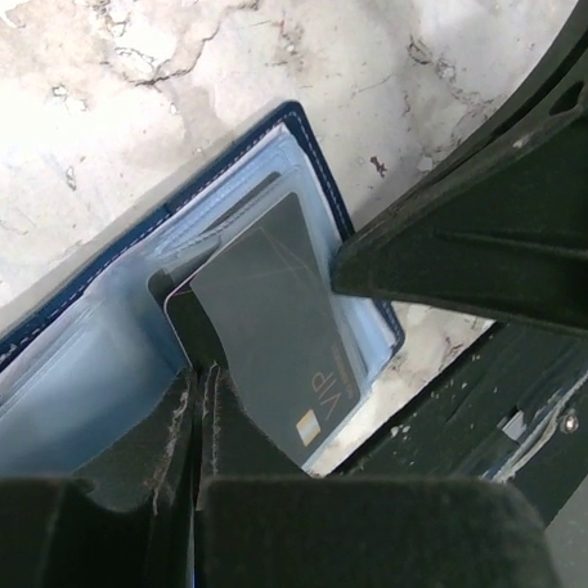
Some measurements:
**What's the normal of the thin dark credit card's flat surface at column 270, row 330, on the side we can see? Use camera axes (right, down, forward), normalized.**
(0.69, 0.08, -0.72)

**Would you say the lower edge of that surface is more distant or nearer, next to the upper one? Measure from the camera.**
More distant.

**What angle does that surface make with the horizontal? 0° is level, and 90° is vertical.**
5°.

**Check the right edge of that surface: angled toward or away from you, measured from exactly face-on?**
Away.

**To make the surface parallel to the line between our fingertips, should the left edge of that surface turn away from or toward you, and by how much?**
Turn it away from me by 37°.

